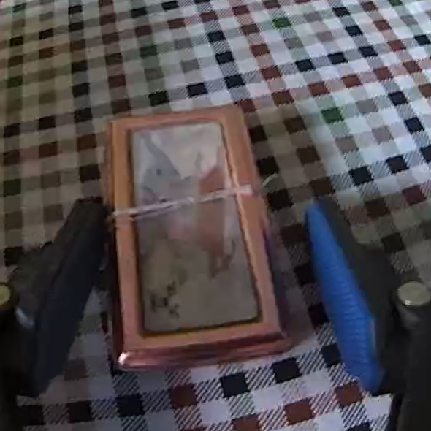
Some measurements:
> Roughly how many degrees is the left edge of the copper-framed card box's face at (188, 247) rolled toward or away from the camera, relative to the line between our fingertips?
3 degrees away from the camera.
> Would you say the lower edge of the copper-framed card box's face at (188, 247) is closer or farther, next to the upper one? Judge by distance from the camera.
Closer.
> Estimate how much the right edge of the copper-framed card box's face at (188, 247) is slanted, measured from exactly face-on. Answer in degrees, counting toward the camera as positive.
4
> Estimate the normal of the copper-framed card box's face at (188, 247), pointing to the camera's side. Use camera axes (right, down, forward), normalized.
x=-0.02, y=-0.41, z=-0.91
